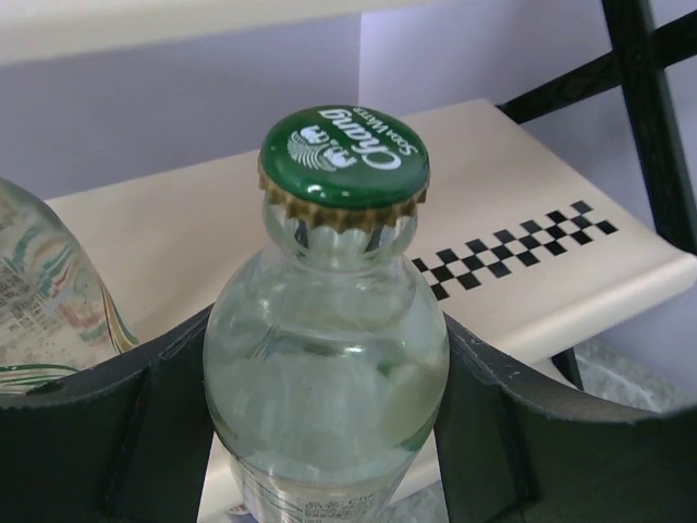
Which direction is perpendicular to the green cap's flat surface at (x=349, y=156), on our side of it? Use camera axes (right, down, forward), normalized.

x=0.06, y=-0.67, z=-0.74

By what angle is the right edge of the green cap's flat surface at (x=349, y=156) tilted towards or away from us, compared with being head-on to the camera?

6° away

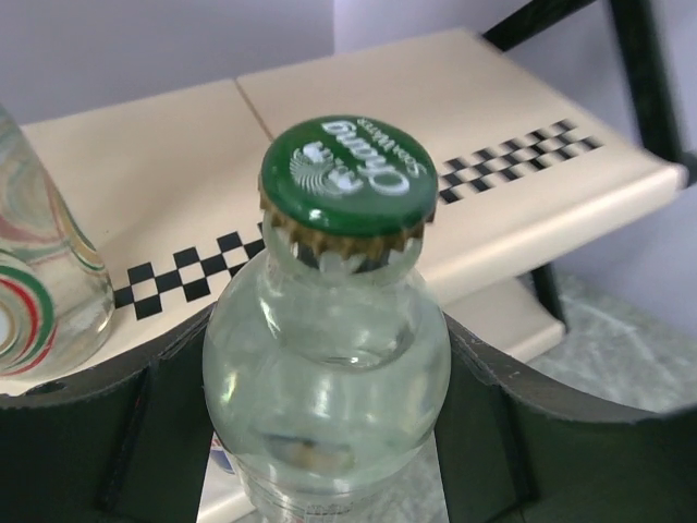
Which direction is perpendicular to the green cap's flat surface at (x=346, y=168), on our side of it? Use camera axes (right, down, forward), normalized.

x=0.06, y=-0.59, z=-0.81

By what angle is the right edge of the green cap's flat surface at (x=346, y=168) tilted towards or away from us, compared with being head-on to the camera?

5° away

